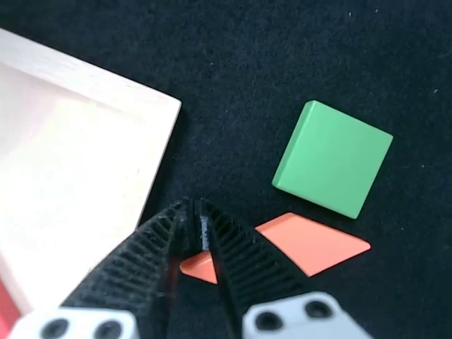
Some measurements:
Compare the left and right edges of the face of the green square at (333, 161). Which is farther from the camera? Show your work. Normal (right, down, forward): [0.13, 0.12, -0.98]
Result: the right edge
